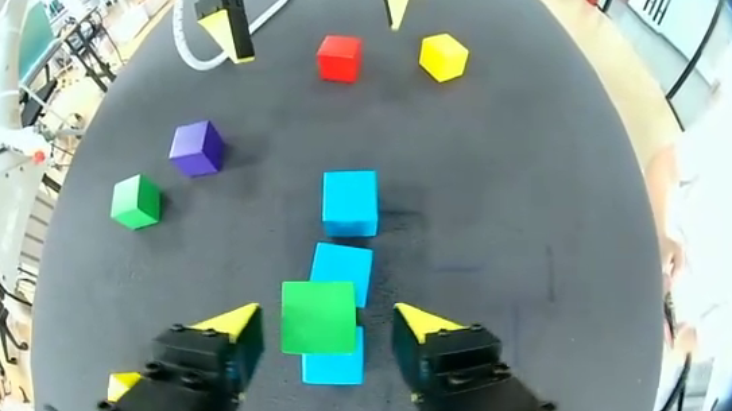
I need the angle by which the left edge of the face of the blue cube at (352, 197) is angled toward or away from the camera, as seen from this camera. Away by 2°
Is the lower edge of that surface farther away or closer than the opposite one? Closer
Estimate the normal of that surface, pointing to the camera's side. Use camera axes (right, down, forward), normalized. (0.01, -0.39, -0.92)
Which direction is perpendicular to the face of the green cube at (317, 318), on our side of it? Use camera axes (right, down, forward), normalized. (0.02, -0.39, -0.92)
